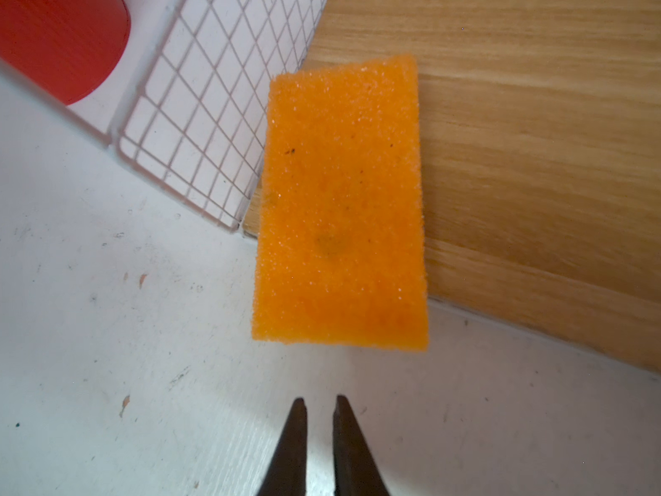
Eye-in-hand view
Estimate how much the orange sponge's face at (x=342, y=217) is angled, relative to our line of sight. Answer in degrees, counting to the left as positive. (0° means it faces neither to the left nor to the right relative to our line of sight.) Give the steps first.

Normal (right, down, forward): (-0.16, -0.22, -0.96)
Result: 7

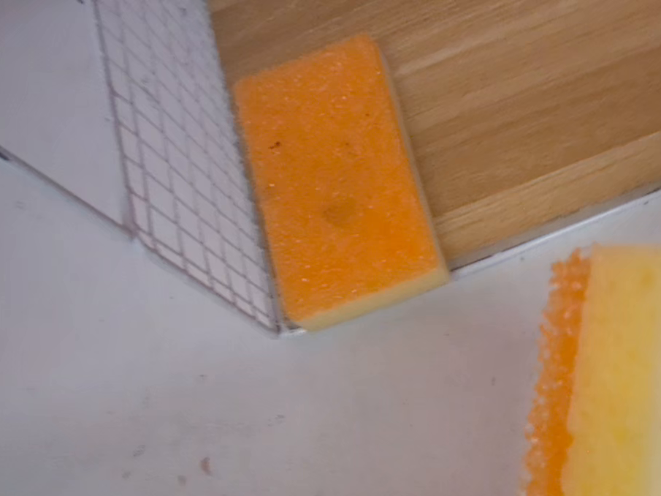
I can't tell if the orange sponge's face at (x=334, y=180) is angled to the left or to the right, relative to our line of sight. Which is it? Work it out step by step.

Normal (right, down, forward): (-0.45, -0.46, -0.77)
Result: Left

